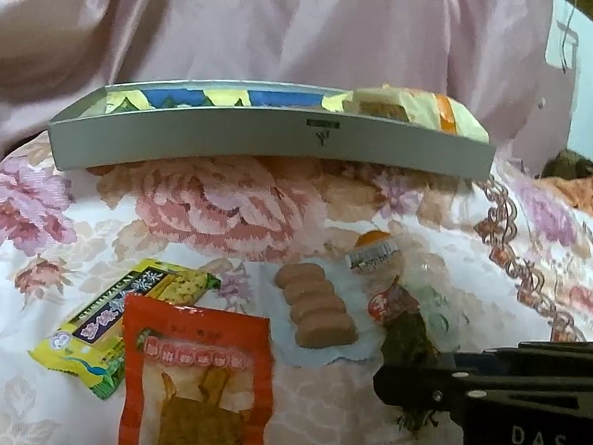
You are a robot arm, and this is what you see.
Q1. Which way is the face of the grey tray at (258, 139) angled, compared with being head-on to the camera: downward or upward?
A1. Down.

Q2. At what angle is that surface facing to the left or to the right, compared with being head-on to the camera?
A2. Right by 11°.

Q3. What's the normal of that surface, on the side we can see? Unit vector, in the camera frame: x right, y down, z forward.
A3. [0.24, 0.54, -0.81]

